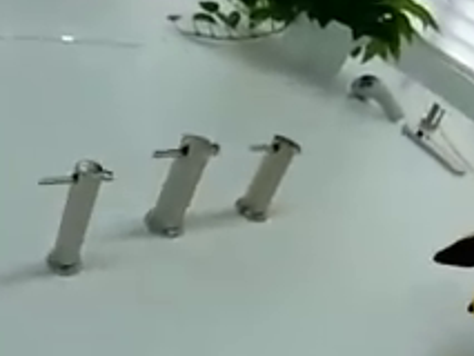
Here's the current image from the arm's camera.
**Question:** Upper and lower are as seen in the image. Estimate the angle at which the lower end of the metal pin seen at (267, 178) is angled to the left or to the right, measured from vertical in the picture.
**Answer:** to the left by 25°

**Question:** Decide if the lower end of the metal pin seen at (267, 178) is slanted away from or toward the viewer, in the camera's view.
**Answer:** away from the viewer

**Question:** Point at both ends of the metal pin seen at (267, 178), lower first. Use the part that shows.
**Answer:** (248, 219) and (286, 138)

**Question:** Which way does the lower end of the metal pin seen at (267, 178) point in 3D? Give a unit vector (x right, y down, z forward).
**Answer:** (-0.37, 0.84, 0.40)

